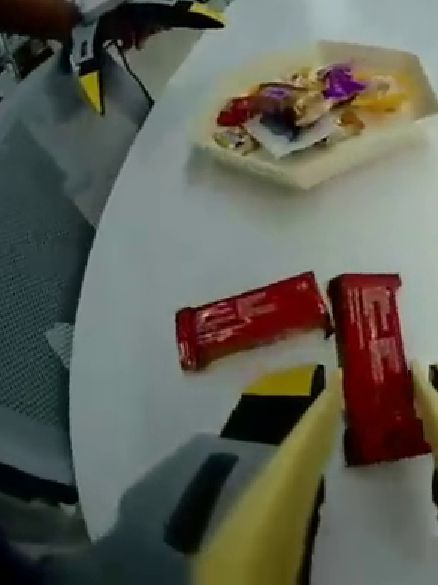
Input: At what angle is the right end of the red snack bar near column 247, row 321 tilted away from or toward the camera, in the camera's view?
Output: toward by 18°
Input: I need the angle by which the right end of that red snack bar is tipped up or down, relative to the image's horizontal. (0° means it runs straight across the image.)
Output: up by 17°
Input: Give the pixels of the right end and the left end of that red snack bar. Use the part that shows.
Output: column 322, row 296 and column 173, row 343
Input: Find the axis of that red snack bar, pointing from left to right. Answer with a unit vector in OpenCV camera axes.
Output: (0.89, -0.30, -0.34)
